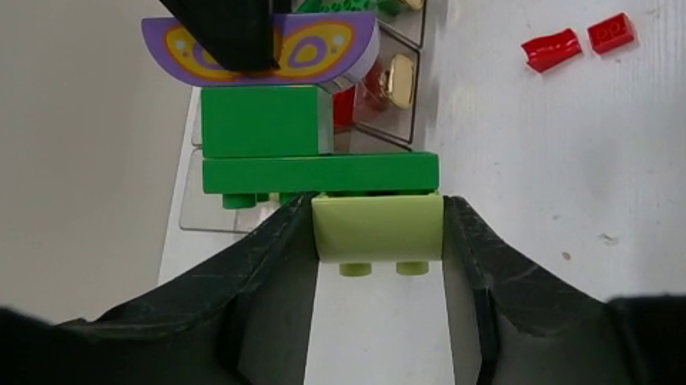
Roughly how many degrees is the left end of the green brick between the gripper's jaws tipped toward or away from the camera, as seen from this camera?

18 degrees away

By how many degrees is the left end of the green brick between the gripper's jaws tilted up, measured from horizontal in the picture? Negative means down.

-1

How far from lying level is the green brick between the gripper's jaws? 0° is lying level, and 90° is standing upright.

30 degrees

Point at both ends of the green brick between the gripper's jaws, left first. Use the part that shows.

203,177 and 438,172

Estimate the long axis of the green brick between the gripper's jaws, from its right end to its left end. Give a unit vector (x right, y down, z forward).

x=-0.96, y=0.01, z=0.27

